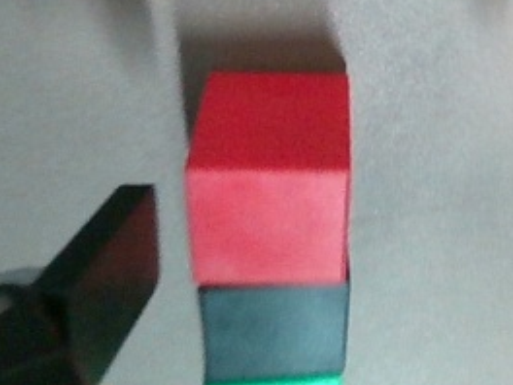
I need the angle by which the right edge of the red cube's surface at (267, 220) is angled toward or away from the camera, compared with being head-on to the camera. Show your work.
Normal (right, down, forward): x=-0.08, y=0.57, z=-0.82
Result: Toward the camera by 5°.

